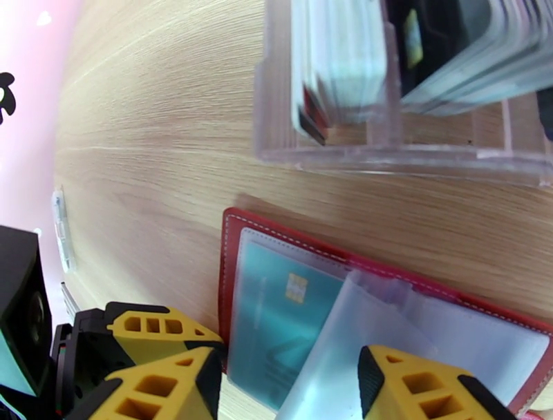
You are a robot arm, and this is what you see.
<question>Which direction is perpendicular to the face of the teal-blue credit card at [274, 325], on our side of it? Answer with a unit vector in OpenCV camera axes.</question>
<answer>[-0.57, 0.09, -0.81]</answer>
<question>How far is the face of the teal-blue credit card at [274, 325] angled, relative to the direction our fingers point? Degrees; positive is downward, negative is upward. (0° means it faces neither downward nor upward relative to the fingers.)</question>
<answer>-20</answer>
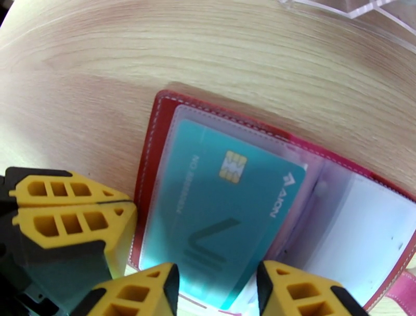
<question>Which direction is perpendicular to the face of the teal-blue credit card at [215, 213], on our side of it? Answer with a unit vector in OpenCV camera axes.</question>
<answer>[-0.32, 0.13, -0.94]</answer>
